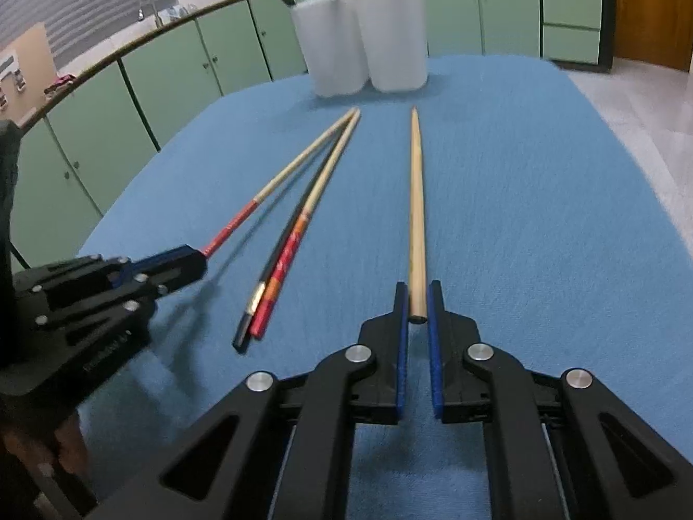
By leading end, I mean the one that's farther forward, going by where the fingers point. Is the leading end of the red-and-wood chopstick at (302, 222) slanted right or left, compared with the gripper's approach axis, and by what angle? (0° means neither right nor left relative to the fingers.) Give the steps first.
Ends: upper (359, 111); lower (254, 337)
Axis, lower to upper (right, down, forward): [0.24, -0.79, 0.57]
Fingers: [0.21, -0.40, 0.89]
Result: Right by 7 degrees.

